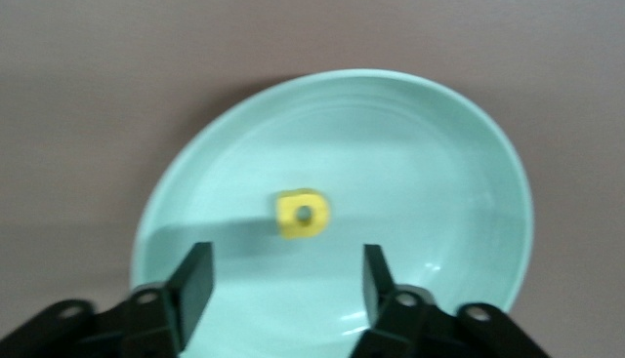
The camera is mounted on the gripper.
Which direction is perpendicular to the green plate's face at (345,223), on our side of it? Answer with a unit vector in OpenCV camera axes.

[0.18, 0.40, -0.90]

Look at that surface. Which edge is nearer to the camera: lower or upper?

upper

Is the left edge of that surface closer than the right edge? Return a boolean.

true

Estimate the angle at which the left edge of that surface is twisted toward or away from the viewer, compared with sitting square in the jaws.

10 degrees toward

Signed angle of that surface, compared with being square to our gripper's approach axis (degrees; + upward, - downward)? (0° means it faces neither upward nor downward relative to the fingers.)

-9

